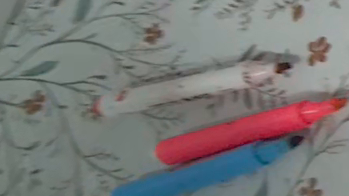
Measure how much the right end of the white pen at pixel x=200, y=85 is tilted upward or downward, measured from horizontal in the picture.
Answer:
Upward by 12°
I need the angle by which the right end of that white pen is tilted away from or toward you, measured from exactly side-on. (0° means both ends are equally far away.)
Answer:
Toward me by 44°
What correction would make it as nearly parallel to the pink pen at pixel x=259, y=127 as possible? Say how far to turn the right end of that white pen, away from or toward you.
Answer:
Turn it away from me by 1°
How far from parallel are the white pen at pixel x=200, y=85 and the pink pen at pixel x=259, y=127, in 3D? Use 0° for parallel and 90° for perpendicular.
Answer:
4°
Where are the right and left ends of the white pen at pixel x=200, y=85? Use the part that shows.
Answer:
x=290, y=66 and x=91, y=107
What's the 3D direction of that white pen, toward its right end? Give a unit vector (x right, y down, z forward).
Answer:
x=0.69, y=-0.15, z=-0.71
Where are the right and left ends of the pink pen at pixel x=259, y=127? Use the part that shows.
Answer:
x=346, y=102 and x=156, y=157
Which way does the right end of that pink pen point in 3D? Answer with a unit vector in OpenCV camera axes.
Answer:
x=0.69, y=-0.22, z=-0.70
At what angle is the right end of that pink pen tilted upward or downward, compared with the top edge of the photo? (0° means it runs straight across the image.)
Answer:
Upward by 16°
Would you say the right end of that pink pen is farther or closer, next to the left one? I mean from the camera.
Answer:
Closer
